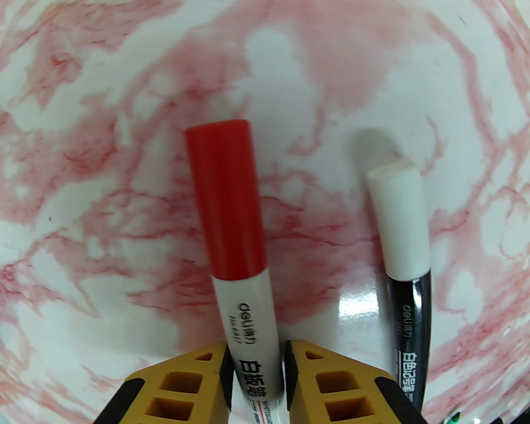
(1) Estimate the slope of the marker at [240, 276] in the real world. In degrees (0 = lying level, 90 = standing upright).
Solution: 0°.
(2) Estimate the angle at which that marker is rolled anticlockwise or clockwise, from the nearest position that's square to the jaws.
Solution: Anticlockwise by 9°.
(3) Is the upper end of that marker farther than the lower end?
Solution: No.
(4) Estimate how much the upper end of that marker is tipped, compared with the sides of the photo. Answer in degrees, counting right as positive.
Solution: -10
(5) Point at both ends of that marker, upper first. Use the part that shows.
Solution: [216, 122] and [270, 423]
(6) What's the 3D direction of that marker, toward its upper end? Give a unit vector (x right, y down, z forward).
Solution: x=-0.13, y=-0.97, z=-0.23
